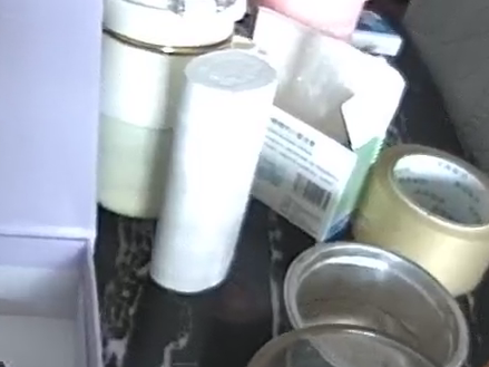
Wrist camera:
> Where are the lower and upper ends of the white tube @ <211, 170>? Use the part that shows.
<186, 293> and <234, 47>
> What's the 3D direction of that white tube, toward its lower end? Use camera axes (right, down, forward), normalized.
[-0.19, 0.82, 0.55]
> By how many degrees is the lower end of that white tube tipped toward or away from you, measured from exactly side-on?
34° away
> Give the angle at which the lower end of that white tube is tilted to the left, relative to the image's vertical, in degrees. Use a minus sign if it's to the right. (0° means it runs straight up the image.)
11
